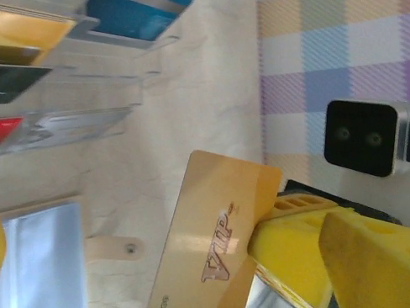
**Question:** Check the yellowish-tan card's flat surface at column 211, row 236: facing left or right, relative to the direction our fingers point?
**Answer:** Right.

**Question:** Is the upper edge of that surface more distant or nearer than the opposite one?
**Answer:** Nearer.

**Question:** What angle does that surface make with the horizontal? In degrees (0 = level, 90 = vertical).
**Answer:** 28 deg.

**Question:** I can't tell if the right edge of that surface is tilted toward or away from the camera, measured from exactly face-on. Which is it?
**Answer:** Away from the camera.

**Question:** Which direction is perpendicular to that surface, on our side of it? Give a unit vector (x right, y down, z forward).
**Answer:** x=0.58, y=0.22, z=-0.78

